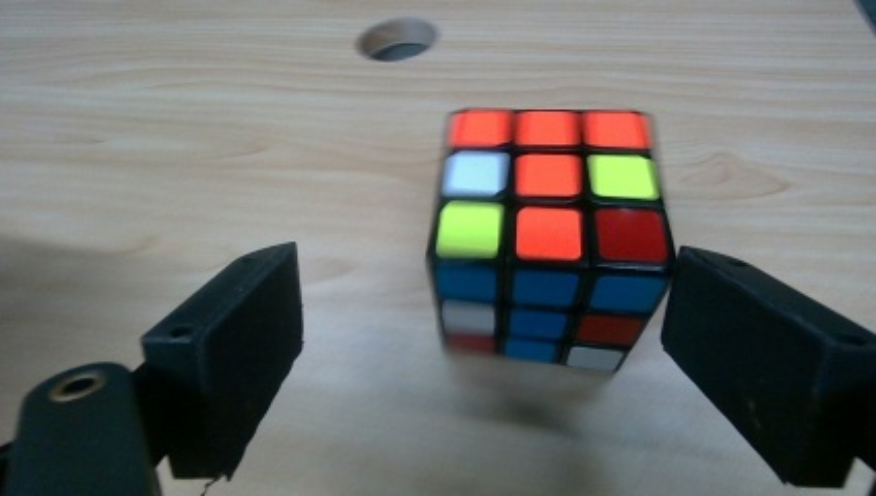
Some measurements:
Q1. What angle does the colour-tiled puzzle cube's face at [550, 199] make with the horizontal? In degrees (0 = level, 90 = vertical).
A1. 2°

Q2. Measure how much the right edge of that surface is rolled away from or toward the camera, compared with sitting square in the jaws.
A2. Toward by 6°

